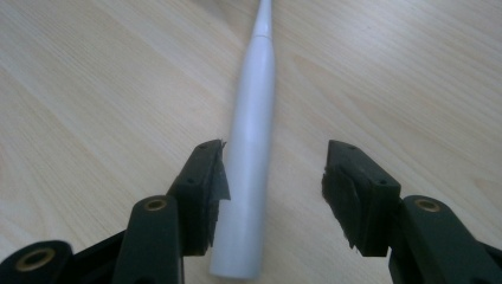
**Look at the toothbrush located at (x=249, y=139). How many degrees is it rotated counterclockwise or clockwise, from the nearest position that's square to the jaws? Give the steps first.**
Ends: upper (x=265, y=0); lower (x=234, y=278)
Axis, lower to upper (right, down, forward): (0.10, -0.93, 0.35)
Fingers: (-0.01, -0.31, 0.95)
Result: 7° clockwise.

